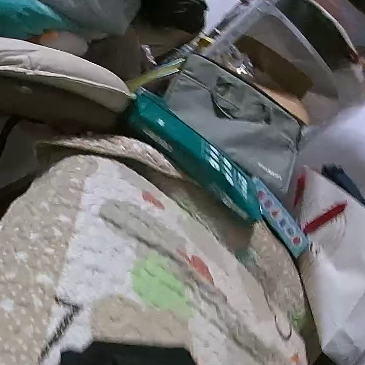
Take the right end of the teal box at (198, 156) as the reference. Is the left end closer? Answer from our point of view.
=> yep
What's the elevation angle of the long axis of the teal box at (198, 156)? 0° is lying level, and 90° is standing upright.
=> 3 deg
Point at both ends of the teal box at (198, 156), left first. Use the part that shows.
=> (128, 103) and (260, 219)
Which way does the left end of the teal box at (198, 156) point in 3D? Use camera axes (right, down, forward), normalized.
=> x=-0.75, y=-0.62, z=-0.24
